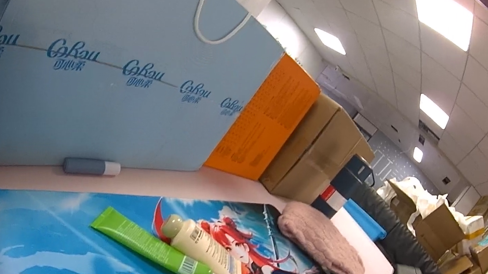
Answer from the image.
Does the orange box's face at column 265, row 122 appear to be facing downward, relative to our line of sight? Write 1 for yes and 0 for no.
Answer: 1
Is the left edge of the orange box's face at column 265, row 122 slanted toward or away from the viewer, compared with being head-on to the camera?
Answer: toward
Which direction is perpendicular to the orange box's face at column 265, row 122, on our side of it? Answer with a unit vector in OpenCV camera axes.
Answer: x=0.53, y=0.49, z=-0.69
